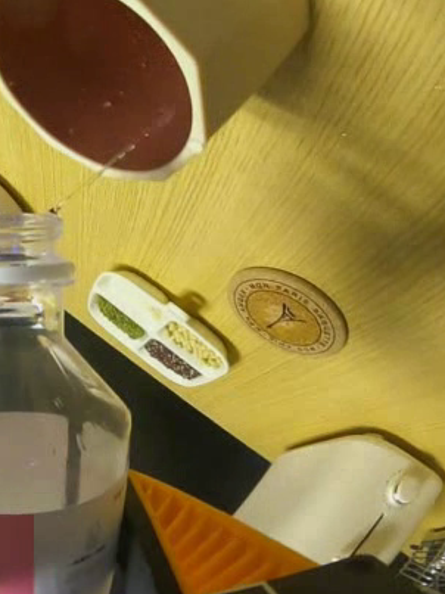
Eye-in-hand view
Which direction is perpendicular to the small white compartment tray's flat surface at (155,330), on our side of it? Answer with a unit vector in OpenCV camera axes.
x=-0.53, y=0.62, z=-0.58
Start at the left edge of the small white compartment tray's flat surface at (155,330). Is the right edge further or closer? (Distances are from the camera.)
closer
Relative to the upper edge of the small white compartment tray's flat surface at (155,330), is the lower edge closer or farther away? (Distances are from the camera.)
farther away
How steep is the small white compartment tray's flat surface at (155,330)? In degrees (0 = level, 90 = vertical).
3 degrees
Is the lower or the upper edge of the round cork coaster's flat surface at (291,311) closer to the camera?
upper
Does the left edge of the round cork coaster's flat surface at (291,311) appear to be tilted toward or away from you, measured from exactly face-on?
away
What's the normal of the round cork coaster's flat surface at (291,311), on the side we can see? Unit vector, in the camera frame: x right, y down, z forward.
x=-0.51, y=0.66, z=-0.54
